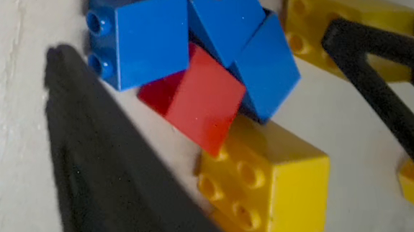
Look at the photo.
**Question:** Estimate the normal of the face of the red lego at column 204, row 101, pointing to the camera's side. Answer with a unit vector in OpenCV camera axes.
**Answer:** (0.72, 0.42, -0.56)

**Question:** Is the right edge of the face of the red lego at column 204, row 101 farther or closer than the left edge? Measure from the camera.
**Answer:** Farther

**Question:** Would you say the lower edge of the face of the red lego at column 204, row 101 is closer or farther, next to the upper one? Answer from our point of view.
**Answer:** Farther

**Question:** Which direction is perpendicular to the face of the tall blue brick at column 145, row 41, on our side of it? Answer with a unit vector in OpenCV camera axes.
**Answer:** (0.74, 0.37, -0.56)

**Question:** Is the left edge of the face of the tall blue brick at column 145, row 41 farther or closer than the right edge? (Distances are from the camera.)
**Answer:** Closer

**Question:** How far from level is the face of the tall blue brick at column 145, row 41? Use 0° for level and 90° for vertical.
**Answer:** 1 degree

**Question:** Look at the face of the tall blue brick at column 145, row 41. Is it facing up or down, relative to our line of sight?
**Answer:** Down

